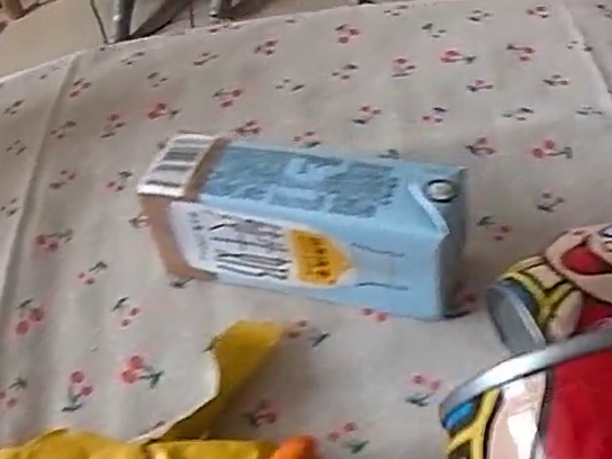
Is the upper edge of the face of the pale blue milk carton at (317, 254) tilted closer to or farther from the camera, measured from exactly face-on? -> Closer
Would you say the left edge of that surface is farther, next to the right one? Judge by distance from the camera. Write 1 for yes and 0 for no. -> 1
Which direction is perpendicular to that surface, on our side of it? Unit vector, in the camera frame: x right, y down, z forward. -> x=-0.34, y=0.70, z=-0.62
